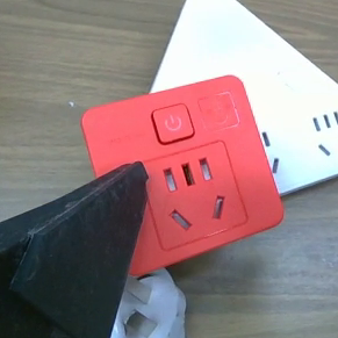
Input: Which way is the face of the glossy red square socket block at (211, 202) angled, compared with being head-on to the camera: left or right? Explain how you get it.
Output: Normal (right, down, forward): [0.09, -0.10, -0.99]
Result: right
